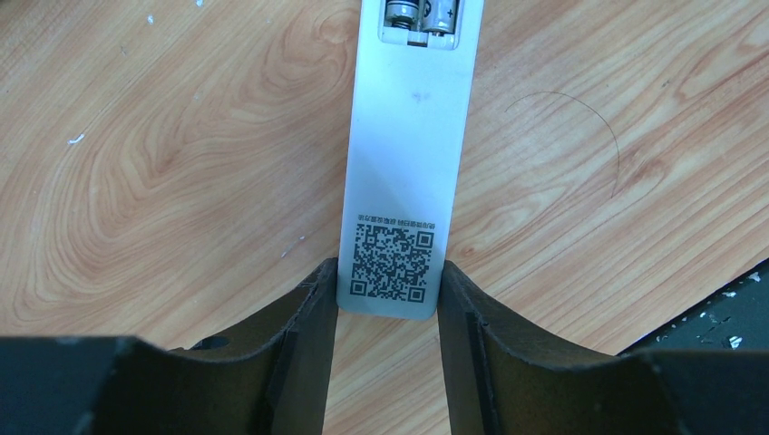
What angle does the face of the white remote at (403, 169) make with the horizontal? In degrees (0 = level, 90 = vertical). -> 2°
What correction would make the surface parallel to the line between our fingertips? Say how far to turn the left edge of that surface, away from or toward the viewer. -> turn it 2° toward the viewer
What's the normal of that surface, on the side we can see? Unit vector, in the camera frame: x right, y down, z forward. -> [-0.04, 0.25, -0.97]
